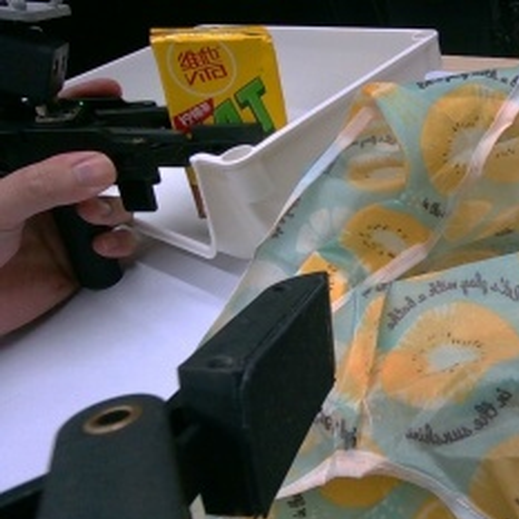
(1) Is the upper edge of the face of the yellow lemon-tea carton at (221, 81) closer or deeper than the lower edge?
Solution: closer
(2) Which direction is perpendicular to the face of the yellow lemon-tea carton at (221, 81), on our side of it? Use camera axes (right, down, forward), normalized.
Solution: (-0.07, 0.46, -0.88)
